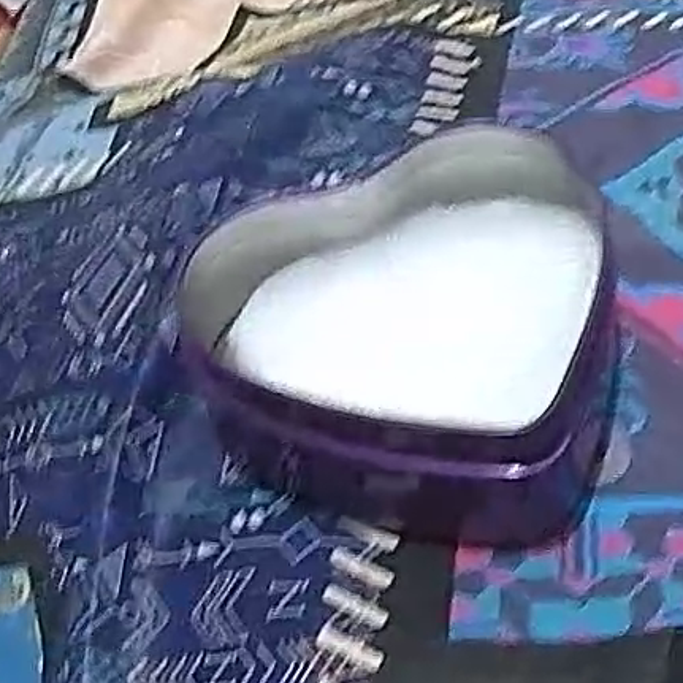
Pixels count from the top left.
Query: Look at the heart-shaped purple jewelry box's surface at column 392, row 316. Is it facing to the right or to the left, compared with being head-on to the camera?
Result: Left
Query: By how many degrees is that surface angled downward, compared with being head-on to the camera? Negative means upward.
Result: -48
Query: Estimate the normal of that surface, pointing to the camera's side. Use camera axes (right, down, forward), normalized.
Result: [-0.28, -0.70, -0.65]
